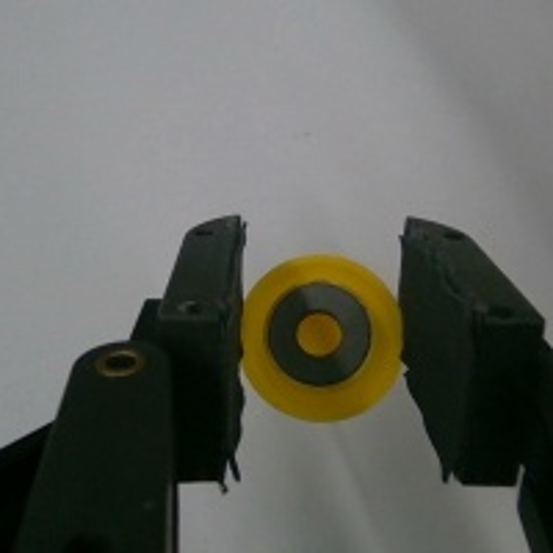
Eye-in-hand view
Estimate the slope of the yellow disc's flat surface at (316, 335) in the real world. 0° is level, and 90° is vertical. 11°
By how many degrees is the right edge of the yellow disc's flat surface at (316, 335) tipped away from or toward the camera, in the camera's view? 4° toward
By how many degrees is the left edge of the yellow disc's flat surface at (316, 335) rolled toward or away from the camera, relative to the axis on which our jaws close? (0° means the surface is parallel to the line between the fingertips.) 9° away
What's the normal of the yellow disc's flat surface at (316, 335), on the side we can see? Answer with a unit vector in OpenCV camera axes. [-0.13, -0.20, -0.97]
